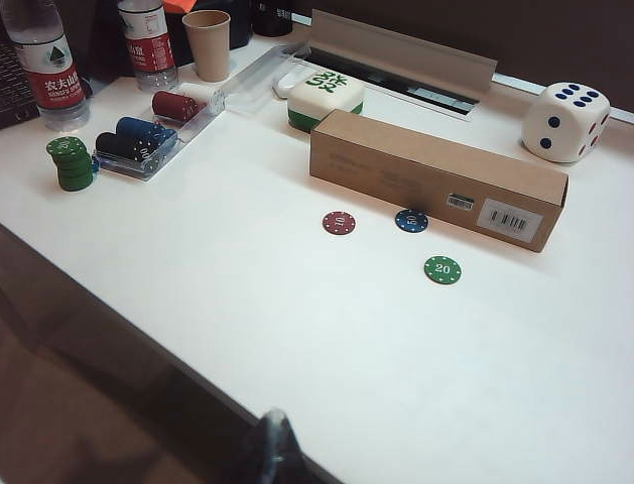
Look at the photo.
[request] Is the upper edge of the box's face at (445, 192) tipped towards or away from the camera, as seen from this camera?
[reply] towards
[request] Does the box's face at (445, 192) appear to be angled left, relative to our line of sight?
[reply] yes
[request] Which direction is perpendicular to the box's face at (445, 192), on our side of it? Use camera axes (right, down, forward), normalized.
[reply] (-0.46, 0.59, -0.66)
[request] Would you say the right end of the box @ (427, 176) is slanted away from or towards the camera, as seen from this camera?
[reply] towards
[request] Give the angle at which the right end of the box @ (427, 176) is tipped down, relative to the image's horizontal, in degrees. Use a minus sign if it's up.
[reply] 18
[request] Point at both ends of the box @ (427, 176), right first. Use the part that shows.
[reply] (557, 219) and (310, 136)
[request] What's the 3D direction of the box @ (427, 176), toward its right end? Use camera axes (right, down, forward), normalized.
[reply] (0.88, 0.37, -0.31)
